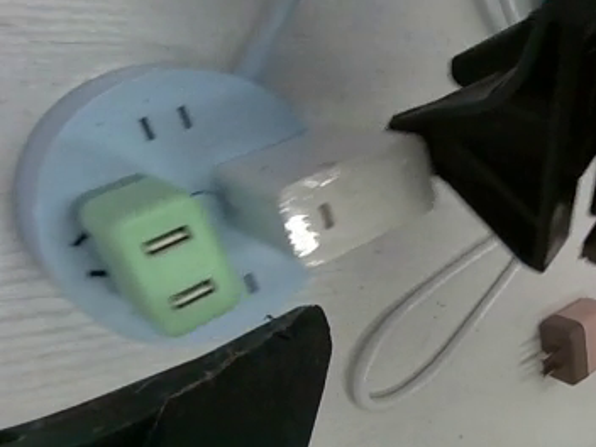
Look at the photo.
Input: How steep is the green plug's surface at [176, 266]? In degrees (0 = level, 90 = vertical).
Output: 4°
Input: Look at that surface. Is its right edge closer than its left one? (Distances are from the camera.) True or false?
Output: false
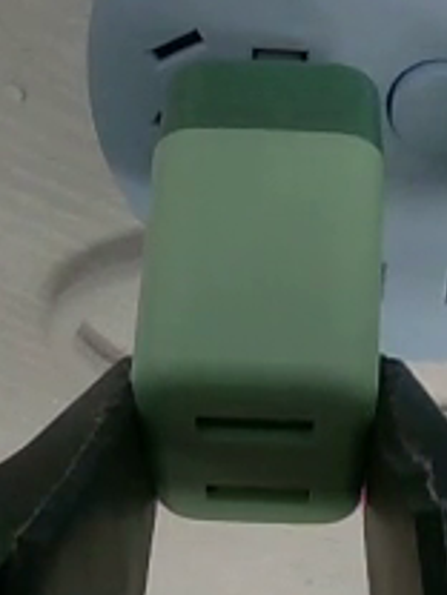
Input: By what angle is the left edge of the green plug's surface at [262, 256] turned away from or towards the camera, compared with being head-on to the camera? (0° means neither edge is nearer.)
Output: 5° away
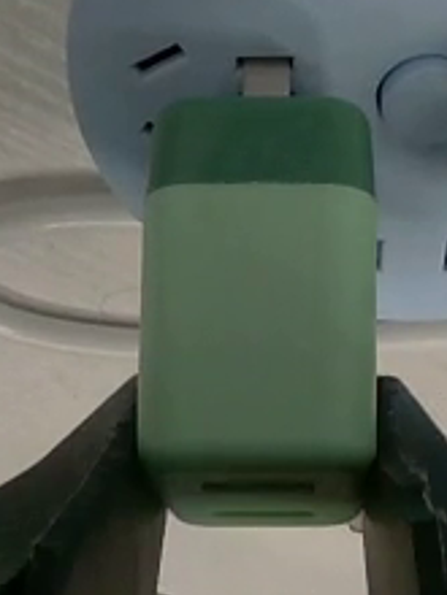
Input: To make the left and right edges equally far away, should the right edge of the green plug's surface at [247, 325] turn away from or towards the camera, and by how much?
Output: turn it 6° away from the camera
